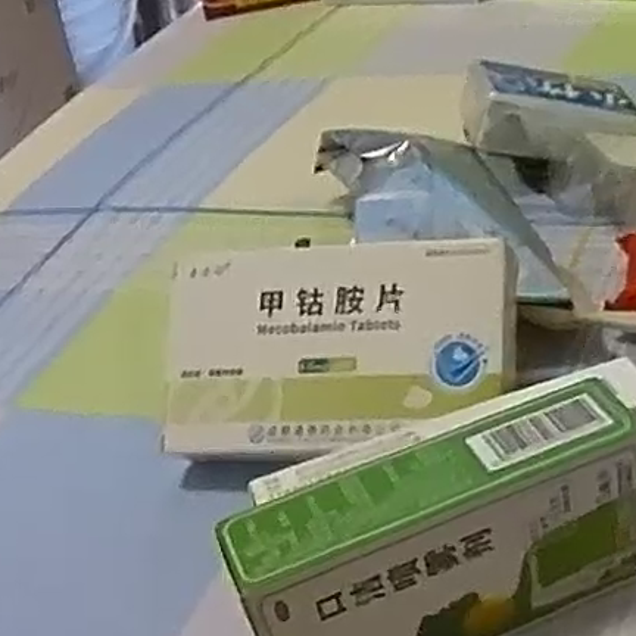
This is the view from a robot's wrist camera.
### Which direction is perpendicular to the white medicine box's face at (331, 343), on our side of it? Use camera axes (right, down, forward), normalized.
x=-0.33, y=-0.24, z=-0.91

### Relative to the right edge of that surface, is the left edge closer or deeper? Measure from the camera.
Deeper.

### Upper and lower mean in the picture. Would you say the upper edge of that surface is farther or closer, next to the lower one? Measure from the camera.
Farther.

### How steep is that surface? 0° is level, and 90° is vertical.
43°.

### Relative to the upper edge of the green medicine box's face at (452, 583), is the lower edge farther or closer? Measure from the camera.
Farther.

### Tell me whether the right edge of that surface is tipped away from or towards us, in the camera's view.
Away.

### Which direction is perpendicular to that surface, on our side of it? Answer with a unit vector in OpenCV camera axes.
x=0.29, y=0.42, z=-0.86

